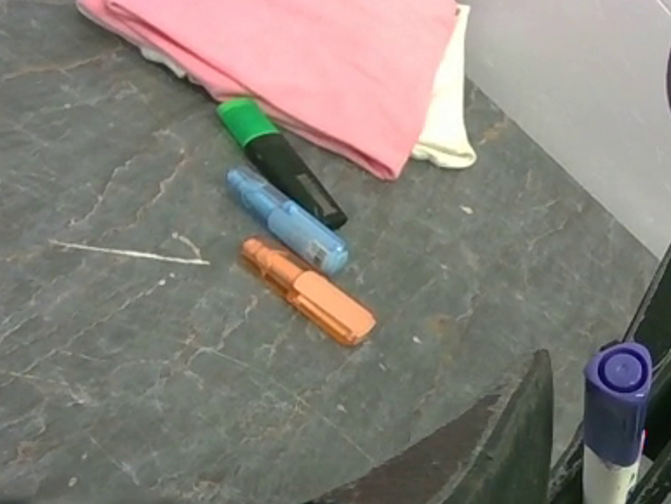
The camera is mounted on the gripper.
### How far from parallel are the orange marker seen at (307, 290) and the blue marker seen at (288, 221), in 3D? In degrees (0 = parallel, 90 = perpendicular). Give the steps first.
Ends: right (366, 337); left (245, 241)
Axis, left to right (right, down, forward): (0.73, 0.63, -0.27)
Other ends: right (343, 268); left (229, 171)
Other axis, left to right: (0.69, 0.63, -0.36)
Result: 6 degrees

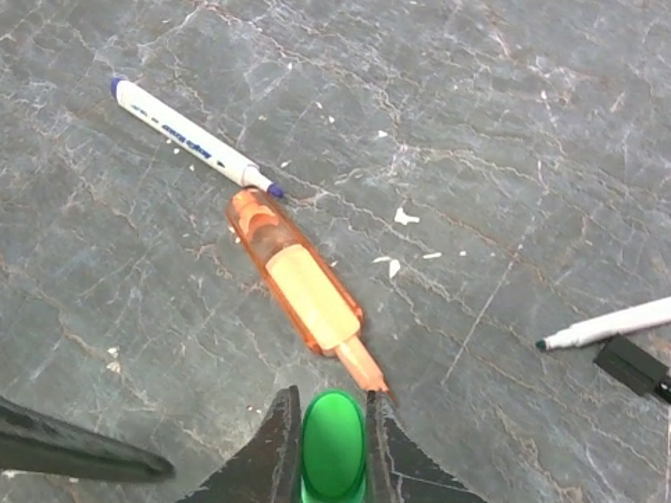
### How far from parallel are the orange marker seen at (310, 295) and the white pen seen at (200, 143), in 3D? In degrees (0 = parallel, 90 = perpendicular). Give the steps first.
Ends: upper (240, 191); lower (379, 396)
Axis, lower to upper (right, down, forward): (-0.53, -0.74, 0.42)
Other ends: right (282, 197); left (110, 83)
Other axis, left to right: (0.78, 0.52, -0.34)
Result: 20 degrees

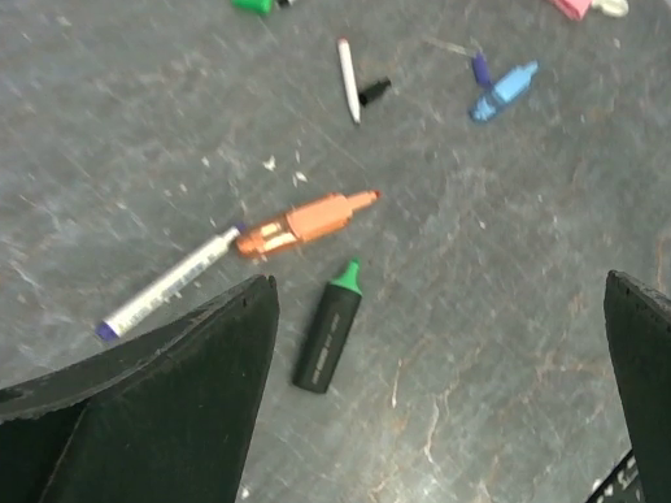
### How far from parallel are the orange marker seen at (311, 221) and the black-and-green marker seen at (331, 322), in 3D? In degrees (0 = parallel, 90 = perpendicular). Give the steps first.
Ends: right (379, 193); left (238, 251)
Axis, left to right (right, down, forward): (0.85, -0.39, 0.35)
Other ends: upper (355, 258); lower (307, 389)
Other axis, lower to upper: (0.33, -0.88, 0.34)
Result: 42 degrees

